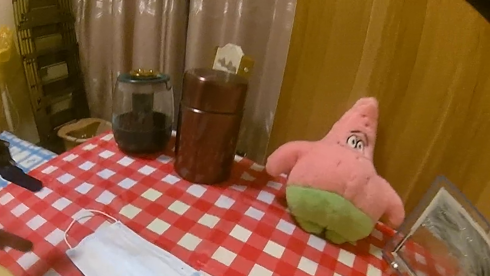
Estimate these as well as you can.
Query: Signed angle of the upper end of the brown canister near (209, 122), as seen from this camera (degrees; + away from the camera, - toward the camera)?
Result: -15
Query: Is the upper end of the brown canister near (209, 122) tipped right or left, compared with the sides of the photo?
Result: right
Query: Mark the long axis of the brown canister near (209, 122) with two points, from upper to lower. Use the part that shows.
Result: (218, 62) and (200, 184)
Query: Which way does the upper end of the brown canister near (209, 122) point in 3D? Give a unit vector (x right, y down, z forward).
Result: (0.20, -0.94, -0.27)
